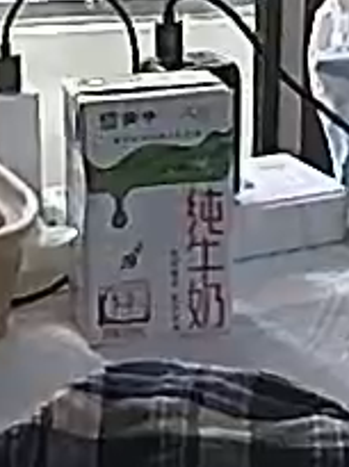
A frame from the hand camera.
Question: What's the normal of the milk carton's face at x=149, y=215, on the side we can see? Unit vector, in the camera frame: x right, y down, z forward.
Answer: (0.24, 0.31, -0.92)

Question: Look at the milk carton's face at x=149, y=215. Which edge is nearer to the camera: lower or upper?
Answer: Upper

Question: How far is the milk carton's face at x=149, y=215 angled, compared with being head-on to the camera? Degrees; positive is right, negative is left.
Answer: 14

